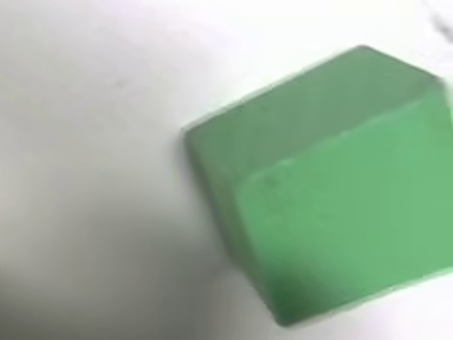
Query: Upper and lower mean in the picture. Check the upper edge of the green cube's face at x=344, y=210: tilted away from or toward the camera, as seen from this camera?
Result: Toward
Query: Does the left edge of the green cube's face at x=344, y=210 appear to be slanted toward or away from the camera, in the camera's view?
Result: Toward
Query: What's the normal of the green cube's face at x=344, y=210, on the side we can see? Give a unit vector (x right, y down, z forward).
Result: (0.21, 0.30, -0.93)
